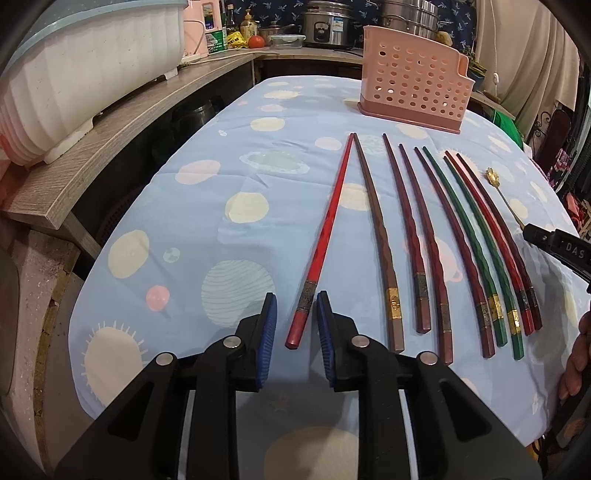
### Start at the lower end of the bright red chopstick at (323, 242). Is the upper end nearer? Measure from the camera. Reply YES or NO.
NO

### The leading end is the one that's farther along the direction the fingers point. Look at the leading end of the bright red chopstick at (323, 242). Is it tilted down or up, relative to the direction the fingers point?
up

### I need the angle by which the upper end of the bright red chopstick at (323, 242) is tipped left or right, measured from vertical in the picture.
16° right

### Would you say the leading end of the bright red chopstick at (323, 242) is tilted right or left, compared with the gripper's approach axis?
right

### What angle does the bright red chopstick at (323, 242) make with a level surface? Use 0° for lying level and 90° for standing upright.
1°

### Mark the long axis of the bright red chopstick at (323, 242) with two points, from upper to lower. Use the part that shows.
(351, 133) and (290, 349)

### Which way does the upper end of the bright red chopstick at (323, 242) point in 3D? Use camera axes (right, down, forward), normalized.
(0.29, -0.77, 0.57)

